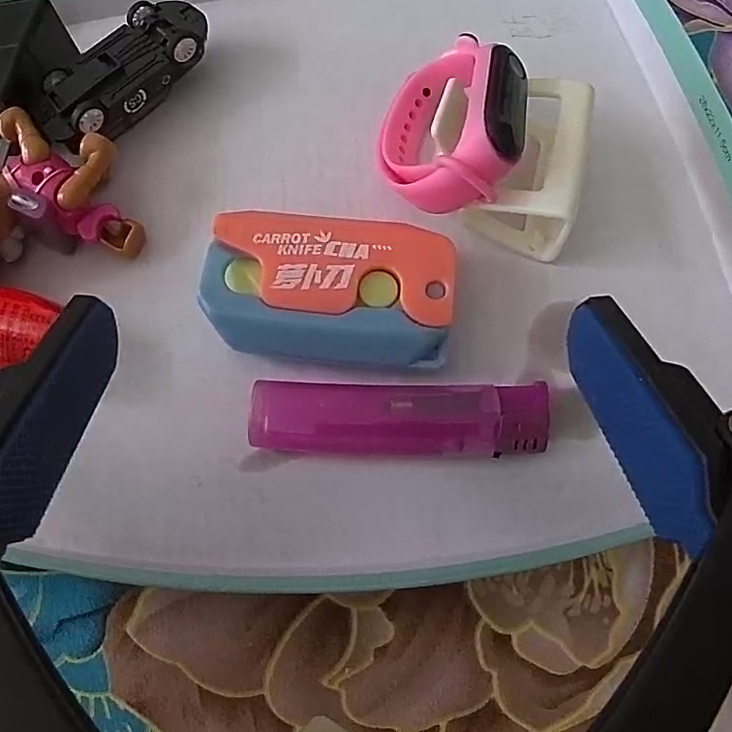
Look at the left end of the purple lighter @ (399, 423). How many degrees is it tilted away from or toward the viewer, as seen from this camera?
1° away
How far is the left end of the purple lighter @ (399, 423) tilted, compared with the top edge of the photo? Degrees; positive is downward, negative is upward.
-1
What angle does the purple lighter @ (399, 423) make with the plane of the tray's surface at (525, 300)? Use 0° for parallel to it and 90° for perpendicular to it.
1°
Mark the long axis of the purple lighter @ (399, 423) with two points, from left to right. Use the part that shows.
(249, 413) and (549, 420)
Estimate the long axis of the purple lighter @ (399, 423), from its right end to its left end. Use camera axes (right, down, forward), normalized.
[-1.00, -0.04, 0.07]
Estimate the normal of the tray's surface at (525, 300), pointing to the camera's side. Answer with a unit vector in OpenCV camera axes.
[-0.03, -0.23, -0.97]
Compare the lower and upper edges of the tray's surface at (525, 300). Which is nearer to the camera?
lower
